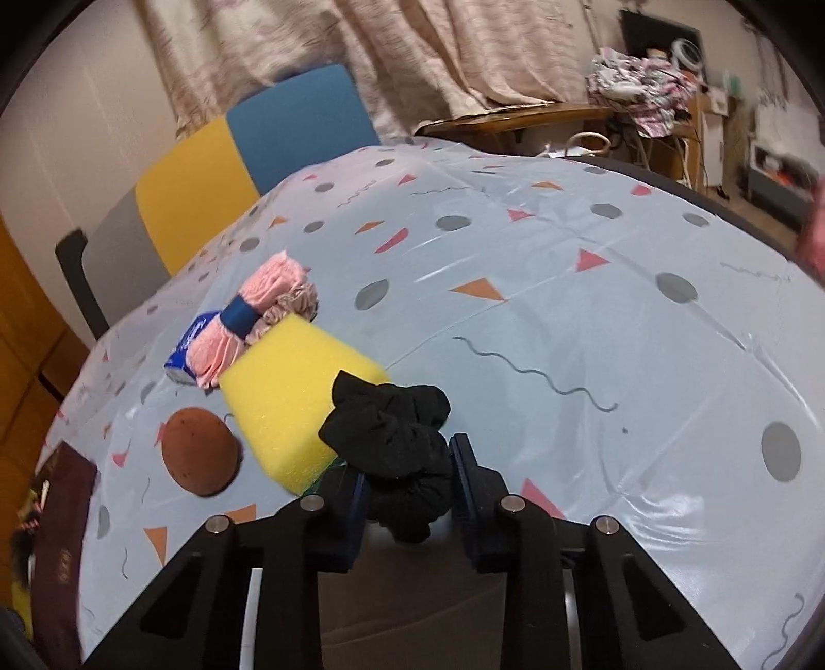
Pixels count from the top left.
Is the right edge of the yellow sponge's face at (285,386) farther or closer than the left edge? Closer
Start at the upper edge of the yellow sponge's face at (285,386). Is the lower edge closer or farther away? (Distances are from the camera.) Closer
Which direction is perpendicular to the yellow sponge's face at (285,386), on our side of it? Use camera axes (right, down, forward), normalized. [-0.30, -0.70, -0.65]
